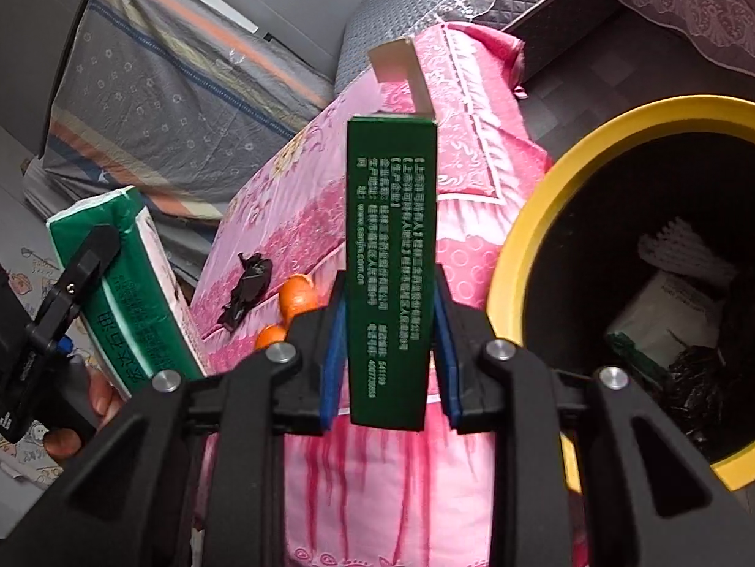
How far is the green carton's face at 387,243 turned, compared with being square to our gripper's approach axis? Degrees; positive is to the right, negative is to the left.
-7
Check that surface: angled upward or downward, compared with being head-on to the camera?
down
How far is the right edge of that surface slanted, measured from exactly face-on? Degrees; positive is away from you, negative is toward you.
-7
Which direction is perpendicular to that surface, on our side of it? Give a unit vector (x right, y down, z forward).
x=-0.14, y=0.33, z=-0.93
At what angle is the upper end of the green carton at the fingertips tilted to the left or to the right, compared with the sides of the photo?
right by 1 degree
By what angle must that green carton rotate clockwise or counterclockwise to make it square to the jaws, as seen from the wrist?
turn it CCW by 1 degree
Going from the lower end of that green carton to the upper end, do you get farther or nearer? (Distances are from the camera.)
nearer
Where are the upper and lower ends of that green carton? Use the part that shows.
393,113 and 386,431
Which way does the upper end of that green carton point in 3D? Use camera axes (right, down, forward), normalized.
x=0.01, y=-0.94, z=-0.33
